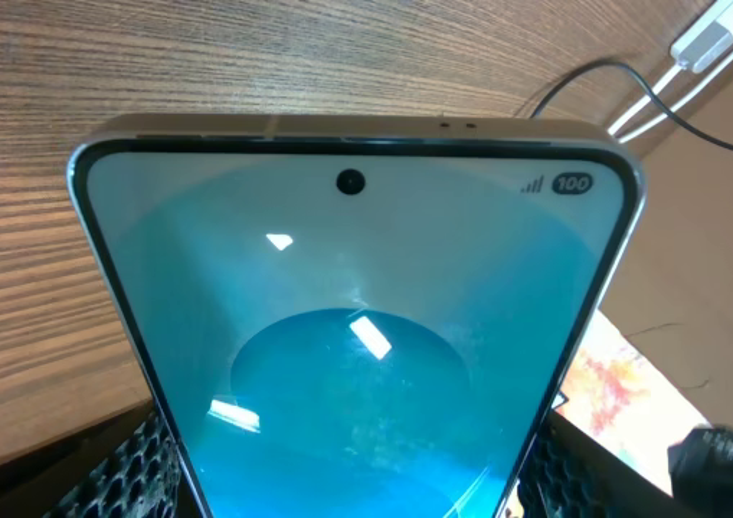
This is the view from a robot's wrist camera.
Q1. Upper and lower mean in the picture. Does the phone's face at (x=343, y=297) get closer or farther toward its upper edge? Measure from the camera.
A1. Closer.

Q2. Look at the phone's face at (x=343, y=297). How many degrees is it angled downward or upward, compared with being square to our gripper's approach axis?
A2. Down by 6°.

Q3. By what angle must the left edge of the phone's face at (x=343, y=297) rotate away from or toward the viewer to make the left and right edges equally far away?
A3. Turn it toward the viewer by 3°.

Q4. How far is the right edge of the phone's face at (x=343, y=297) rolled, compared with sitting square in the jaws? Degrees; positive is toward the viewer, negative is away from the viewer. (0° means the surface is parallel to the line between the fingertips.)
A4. 1

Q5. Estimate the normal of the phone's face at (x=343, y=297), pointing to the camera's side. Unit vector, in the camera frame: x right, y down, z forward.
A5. (0.00, 0.53, -0.85)

